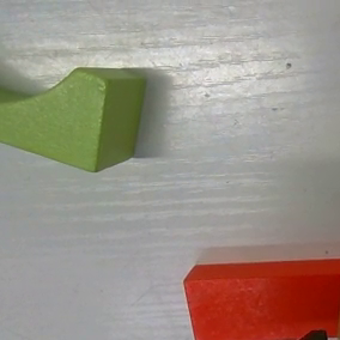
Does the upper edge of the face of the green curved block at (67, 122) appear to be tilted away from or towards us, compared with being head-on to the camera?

towards us

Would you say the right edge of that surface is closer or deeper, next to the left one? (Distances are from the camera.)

closer

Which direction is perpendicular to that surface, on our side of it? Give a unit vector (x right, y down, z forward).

x=-0.31, y=0.21, z=-0.93

